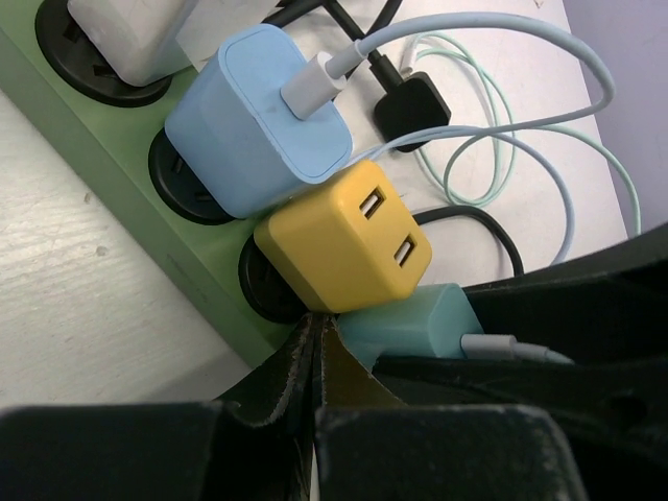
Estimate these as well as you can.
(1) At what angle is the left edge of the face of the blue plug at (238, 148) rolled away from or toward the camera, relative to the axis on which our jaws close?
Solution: 30 deg away from the camera.
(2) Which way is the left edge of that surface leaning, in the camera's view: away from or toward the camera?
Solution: Away from the camera.
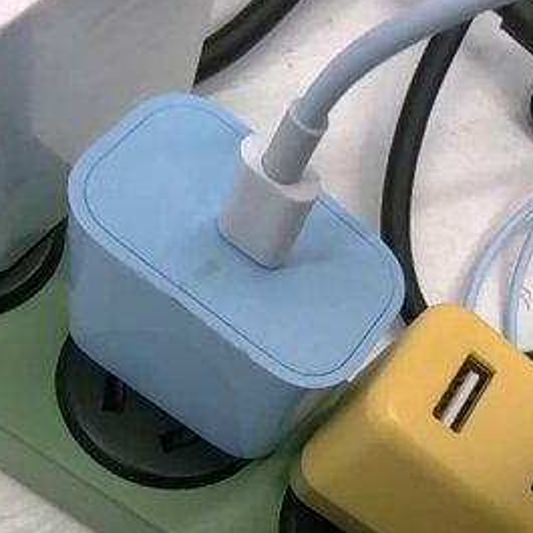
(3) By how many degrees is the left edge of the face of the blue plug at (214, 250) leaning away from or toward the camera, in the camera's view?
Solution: 8 deg toward the camera.
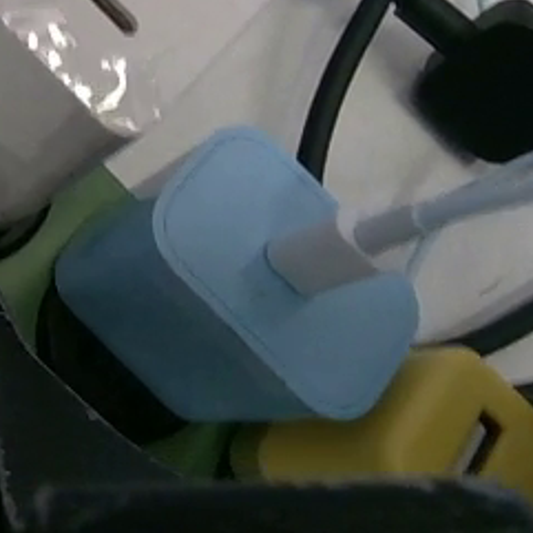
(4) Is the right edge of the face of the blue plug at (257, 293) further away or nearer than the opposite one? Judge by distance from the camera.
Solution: Further away.
